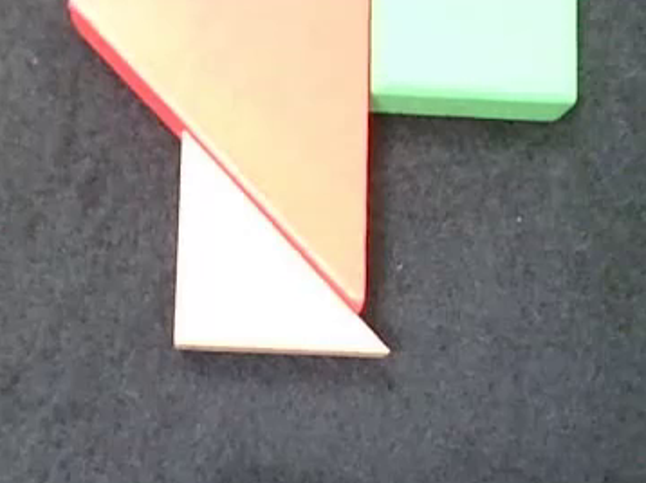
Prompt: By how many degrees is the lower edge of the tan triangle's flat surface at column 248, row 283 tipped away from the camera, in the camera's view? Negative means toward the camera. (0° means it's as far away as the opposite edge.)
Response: -13

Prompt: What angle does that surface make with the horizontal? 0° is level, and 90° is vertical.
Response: 1°.

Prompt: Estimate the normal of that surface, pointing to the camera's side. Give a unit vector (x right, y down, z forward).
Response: [0.16, -0.27, -0.95]

